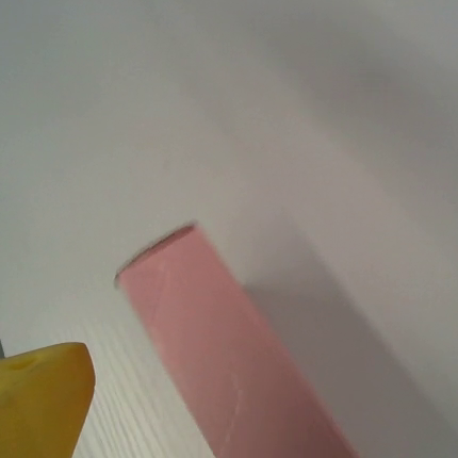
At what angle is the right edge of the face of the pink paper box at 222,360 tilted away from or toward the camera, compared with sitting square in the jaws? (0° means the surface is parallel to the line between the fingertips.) toward the camera by 4 deg
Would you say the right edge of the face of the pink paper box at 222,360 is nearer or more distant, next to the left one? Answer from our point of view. nearer
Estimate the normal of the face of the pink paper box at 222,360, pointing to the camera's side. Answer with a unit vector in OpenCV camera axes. [-0.23, -0.38, -0.89]
